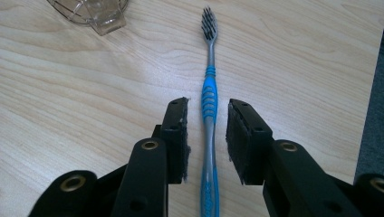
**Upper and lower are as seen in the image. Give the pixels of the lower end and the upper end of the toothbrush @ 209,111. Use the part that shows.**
209,216 and 210,7

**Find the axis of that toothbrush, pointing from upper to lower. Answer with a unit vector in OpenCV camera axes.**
[-0.04, 0.95, -0.31]

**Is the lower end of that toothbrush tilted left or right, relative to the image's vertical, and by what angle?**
0 degrees

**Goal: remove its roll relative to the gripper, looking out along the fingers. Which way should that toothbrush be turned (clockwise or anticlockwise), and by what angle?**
turn it anticlockwise by 2 degrees

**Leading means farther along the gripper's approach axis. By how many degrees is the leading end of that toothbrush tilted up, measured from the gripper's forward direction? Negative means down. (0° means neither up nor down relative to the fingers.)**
54

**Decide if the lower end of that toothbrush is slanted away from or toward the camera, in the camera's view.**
toward

